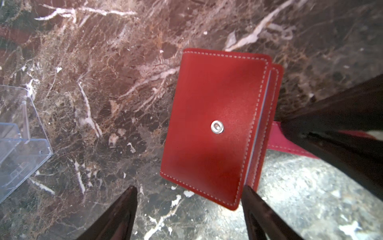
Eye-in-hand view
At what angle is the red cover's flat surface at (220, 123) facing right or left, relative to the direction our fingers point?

23 degrees left.

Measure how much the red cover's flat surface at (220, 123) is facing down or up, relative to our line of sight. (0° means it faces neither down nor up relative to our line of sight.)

2 degrees down.

